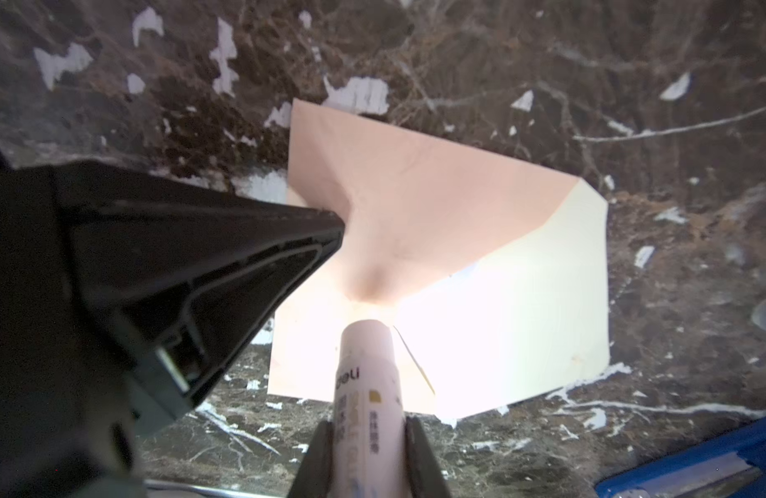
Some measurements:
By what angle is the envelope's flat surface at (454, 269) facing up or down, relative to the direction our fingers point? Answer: Down by 4°
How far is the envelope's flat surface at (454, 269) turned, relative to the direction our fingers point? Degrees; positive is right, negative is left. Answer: -1
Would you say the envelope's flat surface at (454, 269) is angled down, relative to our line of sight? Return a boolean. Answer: True
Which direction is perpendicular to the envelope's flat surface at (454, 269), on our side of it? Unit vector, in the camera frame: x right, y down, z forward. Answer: x=0.05, y=0.52, z=-0.86
